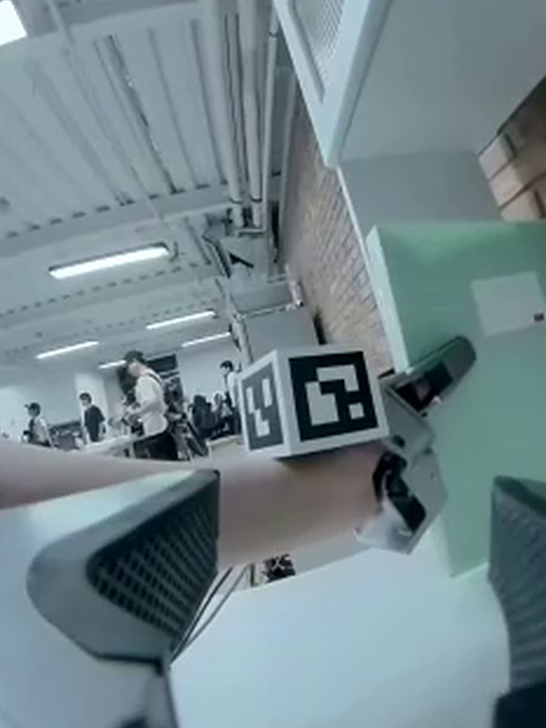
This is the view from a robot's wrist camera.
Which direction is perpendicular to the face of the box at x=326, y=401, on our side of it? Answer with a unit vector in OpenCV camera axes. x=0.13, y=-0.25, z=-0.96
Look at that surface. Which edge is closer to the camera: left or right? Left
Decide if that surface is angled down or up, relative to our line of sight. Up
